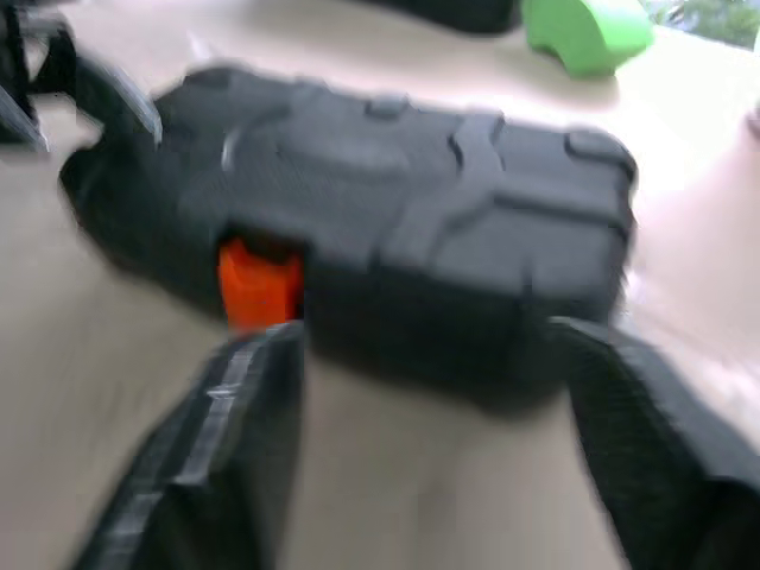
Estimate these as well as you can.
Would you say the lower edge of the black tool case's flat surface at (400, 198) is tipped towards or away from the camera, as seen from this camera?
Towards the camera.
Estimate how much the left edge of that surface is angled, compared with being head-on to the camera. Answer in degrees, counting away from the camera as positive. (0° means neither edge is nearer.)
0
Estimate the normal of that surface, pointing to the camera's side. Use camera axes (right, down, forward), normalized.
[-0.03, -0.66, -0.75]
